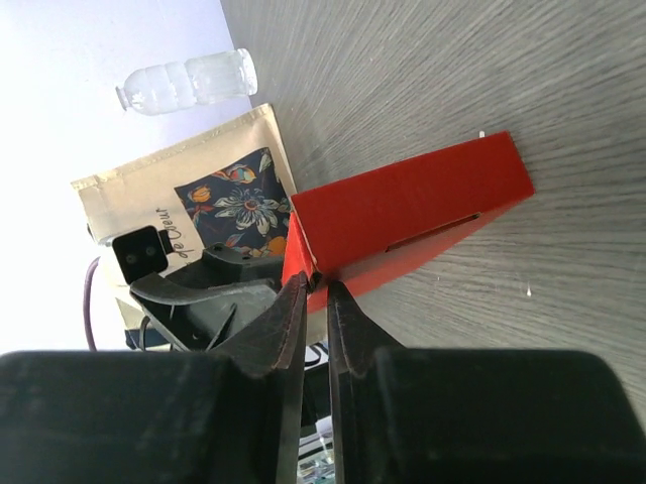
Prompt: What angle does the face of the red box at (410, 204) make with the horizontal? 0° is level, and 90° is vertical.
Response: 88°

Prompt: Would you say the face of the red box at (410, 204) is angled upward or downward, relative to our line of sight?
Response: Upward

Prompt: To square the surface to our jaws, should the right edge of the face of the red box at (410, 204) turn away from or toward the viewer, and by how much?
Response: Turn it toward the viewer by 7°

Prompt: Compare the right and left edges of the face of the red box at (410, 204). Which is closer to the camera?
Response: The left edge

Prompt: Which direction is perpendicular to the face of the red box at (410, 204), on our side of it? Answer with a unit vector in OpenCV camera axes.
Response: [0.12, -0.18, -0.98]

